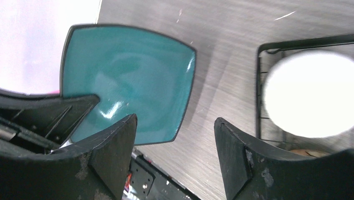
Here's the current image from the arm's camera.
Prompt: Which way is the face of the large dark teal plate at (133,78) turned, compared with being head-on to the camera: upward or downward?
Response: Down.

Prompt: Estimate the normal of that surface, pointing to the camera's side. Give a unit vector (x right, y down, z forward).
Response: [0.28, 0.43, -0.86]

